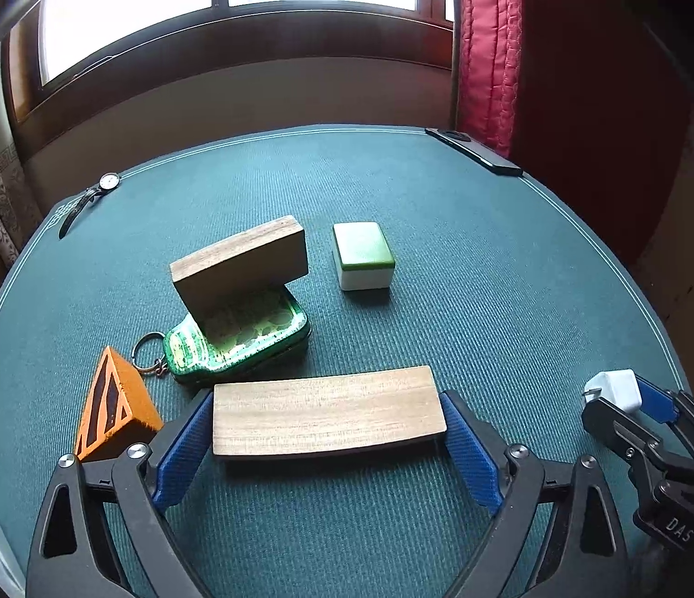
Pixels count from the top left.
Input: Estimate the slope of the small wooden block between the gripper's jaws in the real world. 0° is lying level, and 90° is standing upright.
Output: 1°
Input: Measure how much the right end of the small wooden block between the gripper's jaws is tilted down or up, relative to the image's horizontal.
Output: up by 4°
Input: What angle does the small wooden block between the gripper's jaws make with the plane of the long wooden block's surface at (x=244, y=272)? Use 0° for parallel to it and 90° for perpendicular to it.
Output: 26°
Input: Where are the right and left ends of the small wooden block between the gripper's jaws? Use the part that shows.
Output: (x=442, y=401) and (x=211, y=419)
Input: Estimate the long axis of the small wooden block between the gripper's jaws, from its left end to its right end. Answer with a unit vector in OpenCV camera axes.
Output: x=0.99, y=-0.05, z=0.14
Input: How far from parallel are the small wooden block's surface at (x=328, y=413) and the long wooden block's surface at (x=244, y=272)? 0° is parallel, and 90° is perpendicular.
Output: 83°
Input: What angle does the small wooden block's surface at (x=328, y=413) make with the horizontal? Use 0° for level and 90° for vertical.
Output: 2°
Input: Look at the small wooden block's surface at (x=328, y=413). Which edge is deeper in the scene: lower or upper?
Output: the upper edge
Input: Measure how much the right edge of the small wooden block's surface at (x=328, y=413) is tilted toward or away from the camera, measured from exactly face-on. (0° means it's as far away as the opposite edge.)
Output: away from the camera by 2°
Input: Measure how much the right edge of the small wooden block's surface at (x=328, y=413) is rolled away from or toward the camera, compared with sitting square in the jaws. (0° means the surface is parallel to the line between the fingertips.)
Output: away from the camera by 1°
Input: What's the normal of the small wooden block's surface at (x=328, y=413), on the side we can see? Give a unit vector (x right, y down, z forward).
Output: x=0.08, y=-0.62, z=-0.78
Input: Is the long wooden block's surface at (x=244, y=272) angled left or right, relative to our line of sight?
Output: right
